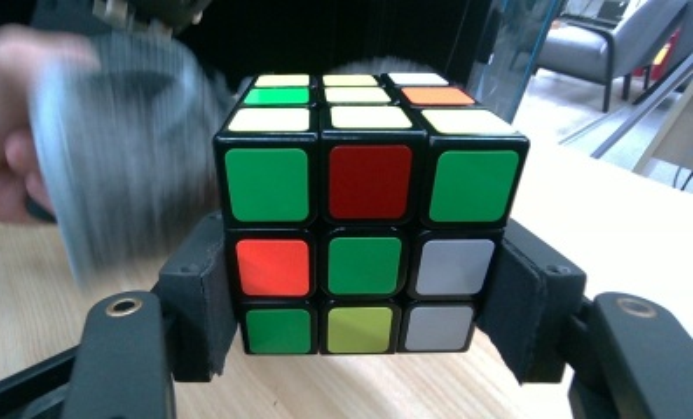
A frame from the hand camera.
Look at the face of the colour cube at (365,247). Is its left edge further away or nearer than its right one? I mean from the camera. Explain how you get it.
Normal (right, down, forward): [0.08, 0.48, -0.87]
Result: Nearer
